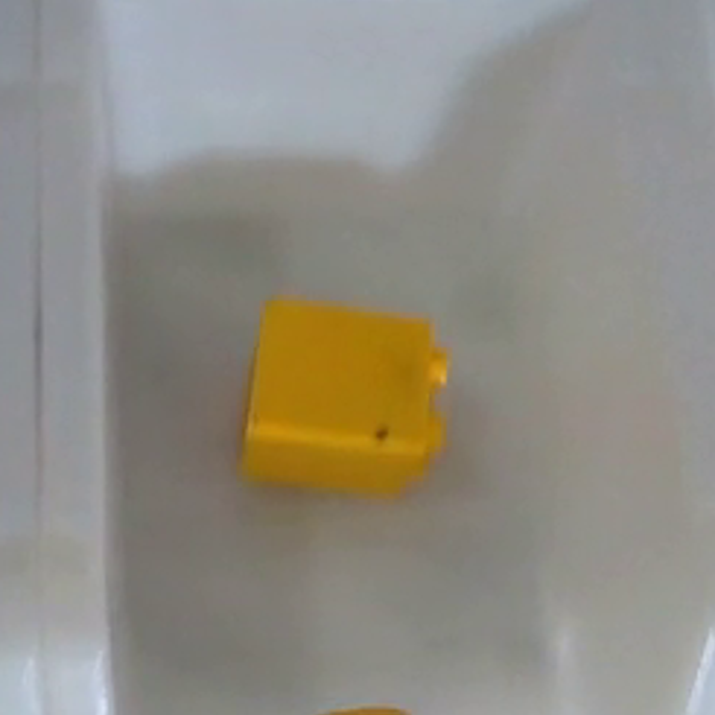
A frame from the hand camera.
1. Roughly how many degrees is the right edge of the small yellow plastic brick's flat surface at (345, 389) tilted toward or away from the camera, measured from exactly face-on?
away by 11°
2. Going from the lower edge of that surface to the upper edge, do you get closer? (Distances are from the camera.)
no
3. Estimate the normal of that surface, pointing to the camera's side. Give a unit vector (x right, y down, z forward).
x=0.18, y=-0.43, z=-0.88
